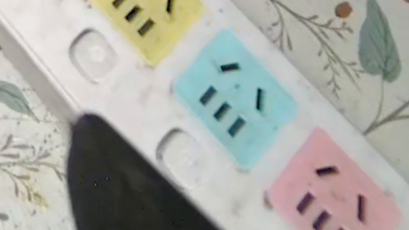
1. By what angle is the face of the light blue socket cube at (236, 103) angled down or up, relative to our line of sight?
2° up
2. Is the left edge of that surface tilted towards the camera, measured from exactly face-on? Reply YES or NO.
YES
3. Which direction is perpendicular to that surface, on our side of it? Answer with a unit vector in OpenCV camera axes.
[0.51, -0.01, -0.86]
